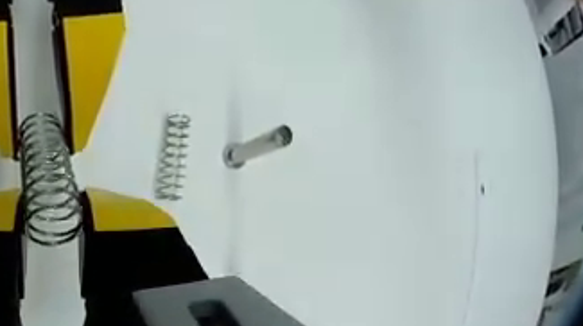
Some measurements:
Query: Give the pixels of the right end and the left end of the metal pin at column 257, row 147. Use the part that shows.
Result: column 291, row 132 and column 224, row 160
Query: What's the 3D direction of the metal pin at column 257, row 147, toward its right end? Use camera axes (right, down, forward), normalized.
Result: x=0.59, y=-0.15, z=-0.79
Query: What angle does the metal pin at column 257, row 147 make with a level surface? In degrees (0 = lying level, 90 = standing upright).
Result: 89 degrees
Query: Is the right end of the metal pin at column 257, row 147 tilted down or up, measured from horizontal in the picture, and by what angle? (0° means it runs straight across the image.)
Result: up by 22 degrees
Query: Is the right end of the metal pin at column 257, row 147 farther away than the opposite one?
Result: no
